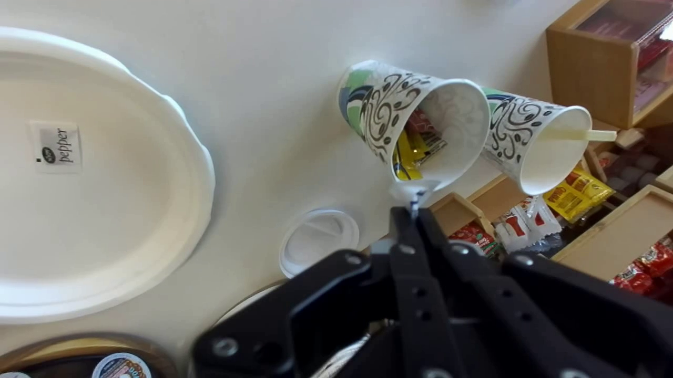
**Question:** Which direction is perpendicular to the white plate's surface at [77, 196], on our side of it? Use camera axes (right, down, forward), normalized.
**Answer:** x=0.44, y=0.48, z=-0.76

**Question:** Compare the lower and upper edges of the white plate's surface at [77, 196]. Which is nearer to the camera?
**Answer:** The upper edge.

